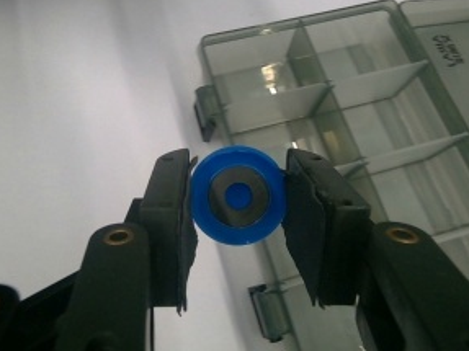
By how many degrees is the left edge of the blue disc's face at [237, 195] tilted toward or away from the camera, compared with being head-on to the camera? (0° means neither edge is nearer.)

4° toward the camera

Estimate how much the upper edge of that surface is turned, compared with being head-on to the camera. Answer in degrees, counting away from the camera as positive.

-10

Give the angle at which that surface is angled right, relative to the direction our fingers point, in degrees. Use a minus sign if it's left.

-1

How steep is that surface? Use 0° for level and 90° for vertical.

23°

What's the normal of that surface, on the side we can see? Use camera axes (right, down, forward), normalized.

[0.06, 0.12, -0.99]

